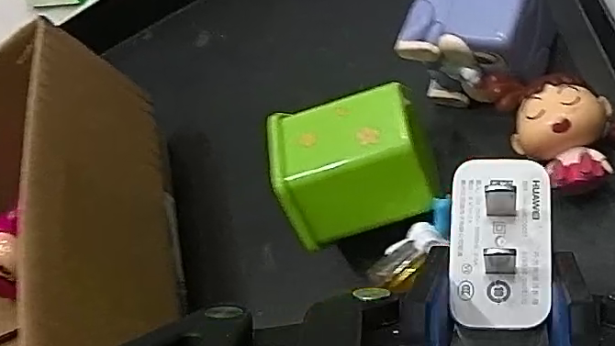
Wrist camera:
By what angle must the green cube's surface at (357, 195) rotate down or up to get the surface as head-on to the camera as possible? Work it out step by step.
Normal (right, down, forward): (-0.06, 0.50, -0.86)
Result: turn it 32 degrees up
